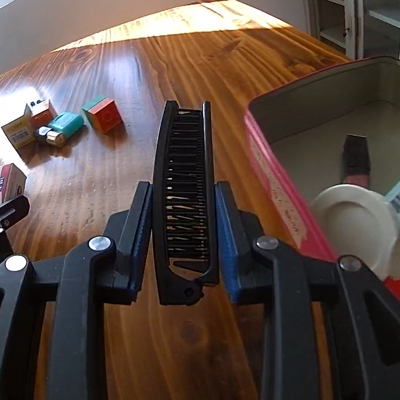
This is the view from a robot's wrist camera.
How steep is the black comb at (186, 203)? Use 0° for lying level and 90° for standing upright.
15°
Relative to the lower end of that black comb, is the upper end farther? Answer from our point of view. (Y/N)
Y
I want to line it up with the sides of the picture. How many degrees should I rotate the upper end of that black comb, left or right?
Turn it 1° right
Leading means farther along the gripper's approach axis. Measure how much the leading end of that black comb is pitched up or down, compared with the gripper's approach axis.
36° up
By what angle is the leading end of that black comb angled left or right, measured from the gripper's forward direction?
0°
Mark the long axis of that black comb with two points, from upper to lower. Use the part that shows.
(184, 100) and (187, 305)
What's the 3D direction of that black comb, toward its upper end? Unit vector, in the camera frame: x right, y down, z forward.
(-0.04, -0.92, 0.39)
